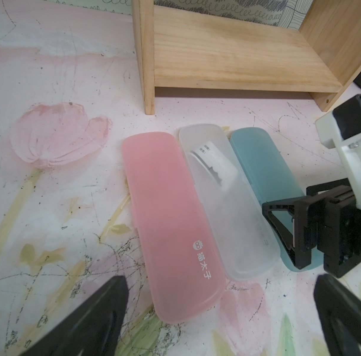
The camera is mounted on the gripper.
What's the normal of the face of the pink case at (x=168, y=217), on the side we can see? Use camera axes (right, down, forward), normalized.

[0.10, -0.51, -0.85]

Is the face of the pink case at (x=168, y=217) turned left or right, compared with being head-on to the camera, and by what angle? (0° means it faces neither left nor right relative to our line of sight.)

right by 3°

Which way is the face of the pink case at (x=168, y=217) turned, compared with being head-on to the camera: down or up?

up

